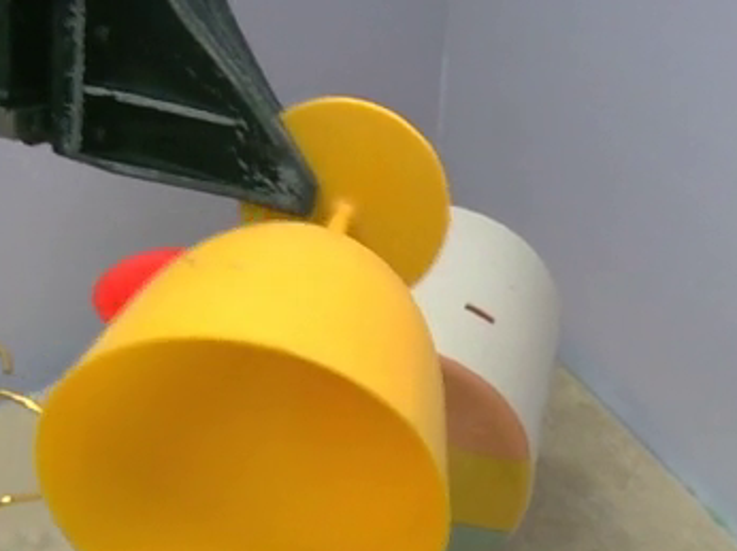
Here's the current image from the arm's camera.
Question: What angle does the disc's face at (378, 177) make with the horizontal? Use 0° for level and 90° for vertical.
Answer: 69°

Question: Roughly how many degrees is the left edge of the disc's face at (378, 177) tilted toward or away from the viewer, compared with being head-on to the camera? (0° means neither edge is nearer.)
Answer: away from the viewer by 1°

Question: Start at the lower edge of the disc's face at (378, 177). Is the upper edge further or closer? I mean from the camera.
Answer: closer

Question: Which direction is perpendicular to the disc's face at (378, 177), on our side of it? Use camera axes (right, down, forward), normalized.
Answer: x=-0.02, y=0.28, z=-0.96

